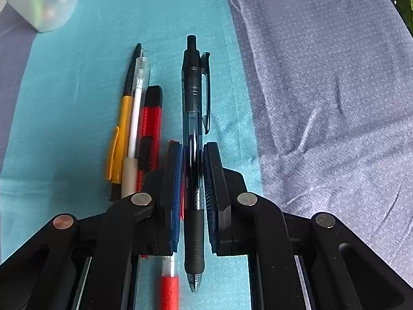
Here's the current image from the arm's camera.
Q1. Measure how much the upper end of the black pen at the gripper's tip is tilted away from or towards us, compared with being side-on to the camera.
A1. 4° away

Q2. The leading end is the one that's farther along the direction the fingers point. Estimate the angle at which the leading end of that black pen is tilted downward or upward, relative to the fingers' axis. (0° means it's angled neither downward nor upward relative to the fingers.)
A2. 54° up

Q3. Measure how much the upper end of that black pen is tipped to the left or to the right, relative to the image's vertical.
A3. 0°

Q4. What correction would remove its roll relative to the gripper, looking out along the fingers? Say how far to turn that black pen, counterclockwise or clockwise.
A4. Turn it 1° CCW

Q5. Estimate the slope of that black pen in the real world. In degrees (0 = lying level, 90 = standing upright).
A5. 7°

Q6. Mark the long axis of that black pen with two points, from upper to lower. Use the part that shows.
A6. (195, 35) and (193, 291)

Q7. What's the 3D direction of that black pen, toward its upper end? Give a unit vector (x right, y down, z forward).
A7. [0.00, -1.00, 0.09]

